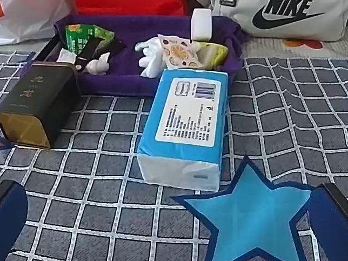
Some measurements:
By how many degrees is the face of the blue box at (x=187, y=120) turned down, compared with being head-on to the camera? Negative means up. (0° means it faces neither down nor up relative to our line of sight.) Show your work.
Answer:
Normal (right, down, forward): [-0.04, -0.69, -0.73]
Result: -45
